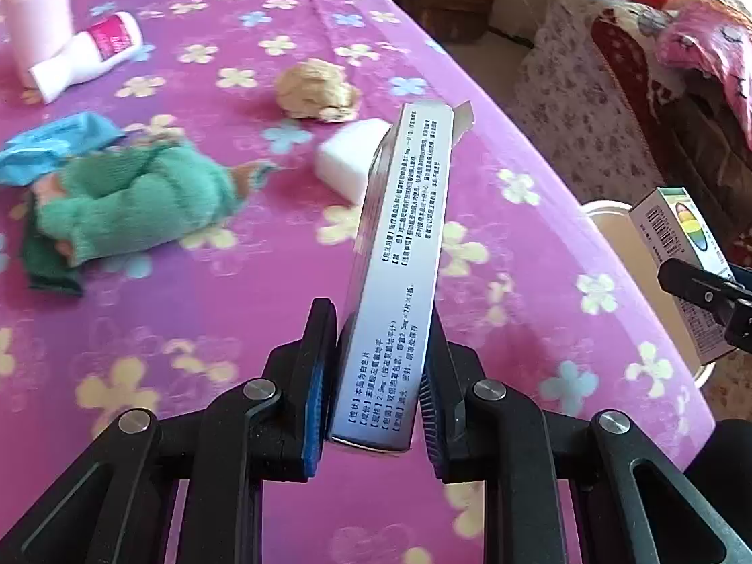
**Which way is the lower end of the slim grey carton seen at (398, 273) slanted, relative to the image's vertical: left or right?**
left

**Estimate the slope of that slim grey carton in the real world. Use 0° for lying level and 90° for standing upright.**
7 degrees

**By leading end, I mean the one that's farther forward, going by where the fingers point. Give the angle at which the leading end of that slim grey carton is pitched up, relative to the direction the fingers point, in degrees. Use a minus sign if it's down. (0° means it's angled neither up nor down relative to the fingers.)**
40

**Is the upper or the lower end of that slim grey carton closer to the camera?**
the lower end

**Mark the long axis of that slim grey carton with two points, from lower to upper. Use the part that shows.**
(363, 449) and (429, 96)

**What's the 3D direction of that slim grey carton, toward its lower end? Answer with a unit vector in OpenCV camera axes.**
(-0.19, 0.89, -0.42)

